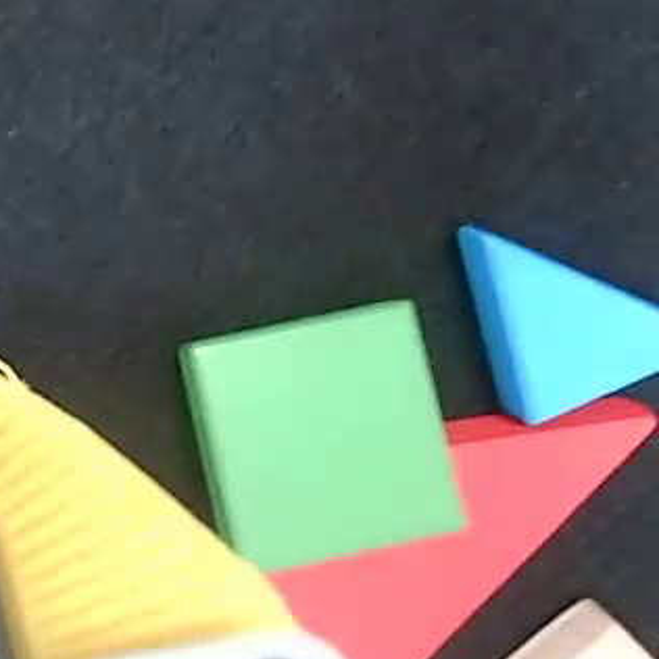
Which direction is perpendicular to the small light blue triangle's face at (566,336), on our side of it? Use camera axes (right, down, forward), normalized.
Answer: (0.43, 0.29, -0.86)
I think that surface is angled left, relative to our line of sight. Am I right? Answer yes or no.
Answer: no
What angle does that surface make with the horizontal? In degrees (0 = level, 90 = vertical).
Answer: 3 deg
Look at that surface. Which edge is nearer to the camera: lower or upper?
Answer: the upper edge
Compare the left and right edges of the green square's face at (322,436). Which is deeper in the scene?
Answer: the right edge
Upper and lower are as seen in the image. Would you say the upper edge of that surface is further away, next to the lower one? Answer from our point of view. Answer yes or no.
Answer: no
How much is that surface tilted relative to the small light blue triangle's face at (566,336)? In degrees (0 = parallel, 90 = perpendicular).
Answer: 13 deg
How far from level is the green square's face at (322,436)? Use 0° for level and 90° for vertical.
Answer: 15 deg
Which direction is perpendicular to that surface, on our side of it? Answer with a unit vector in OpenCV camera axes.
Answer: (0.42, 0.08, -0.91)
